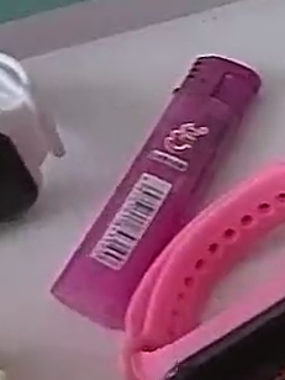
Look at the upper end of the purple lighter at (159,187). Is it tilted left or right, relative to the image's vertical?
Right.
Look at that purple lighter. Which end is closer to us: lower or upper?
The lower end.
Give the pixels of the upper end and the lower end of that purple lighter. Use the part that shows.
(236,59) and (78,312)
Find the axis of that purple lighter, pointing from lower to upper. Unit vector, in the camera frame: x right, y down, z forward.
[0.50, -0.79, 0.36]
